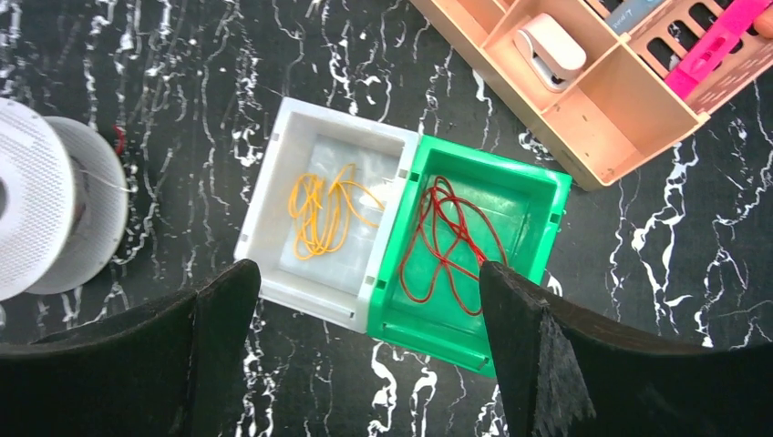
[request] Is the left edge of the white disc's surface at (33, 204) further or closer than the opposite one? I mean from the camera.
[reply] Further
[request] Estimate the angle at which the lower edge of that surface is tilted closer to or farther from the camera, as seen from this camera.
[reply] Closer by 6 degrees
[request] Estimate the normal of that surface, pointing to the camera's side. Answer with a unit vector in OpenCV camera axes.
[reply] x=-0.14, y=-0.04, z=-0.99
